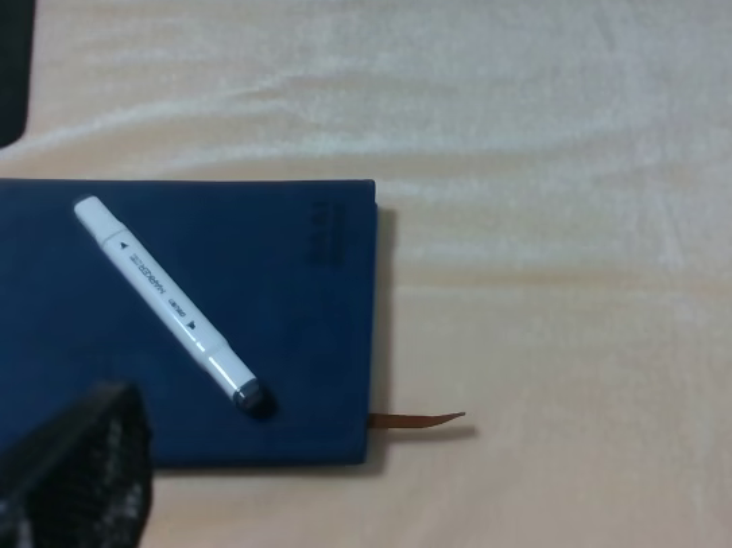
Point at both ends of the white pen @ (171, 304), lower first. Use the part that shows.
(258, 404) and (79, 201)
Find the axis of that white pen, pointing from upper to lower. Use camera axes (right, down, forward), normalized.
(0.65, 0.61, -0.46)
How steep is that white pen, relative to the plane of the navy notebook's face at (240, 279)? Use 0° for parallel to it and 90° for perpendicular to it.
1 degree
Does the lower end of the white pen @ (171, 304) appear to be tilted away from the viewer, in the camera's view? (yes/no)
no
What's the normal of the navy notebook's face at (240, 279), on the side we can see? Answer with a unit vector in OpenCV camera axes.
(-0.07, -0.54, -0.84)
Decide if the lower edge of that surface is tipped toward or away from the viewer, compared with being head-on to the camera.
toward
